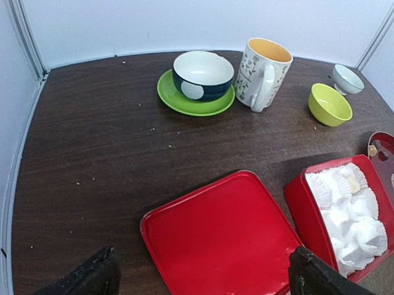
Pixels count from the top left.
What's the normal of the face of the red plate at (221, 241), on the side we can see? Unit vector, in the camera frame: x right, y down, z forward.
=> x=0.11, y=-0.56, z=-0.82
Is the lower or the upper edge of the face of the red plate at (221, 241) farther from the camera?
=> The upper edge
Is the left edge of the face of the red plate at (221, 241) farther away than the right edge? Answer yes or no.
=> No
